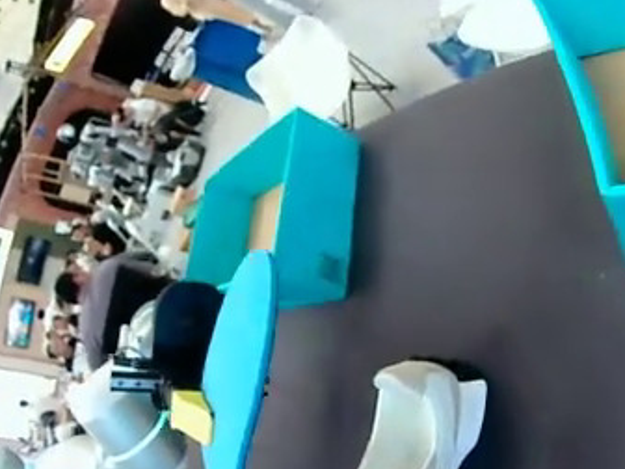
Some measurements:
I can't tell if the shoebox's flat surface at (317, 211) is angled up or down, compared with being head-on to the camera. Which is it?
up
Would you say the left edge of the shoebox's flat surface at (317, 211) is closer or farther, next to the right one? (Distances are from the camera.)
closer
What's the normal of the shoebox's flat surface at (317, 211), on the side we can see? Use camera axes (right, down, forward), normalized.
x=0.63, y=-0.23, z=-0.74
